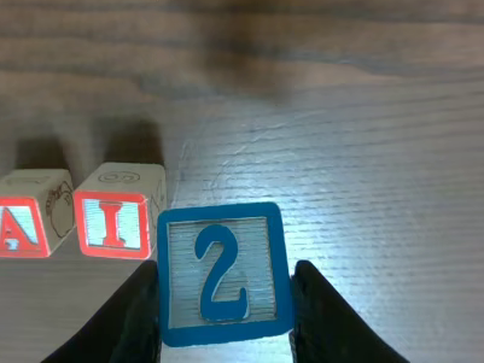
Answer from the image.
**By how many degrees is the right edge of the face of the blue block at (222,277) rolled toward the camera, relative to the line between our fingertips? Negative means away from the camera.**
3

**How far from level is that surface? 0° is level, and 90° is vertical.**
43 degrees

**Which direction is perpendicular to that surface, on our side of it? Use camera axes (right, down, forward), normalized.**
x=0.01, y=-0.32, z=-0.95

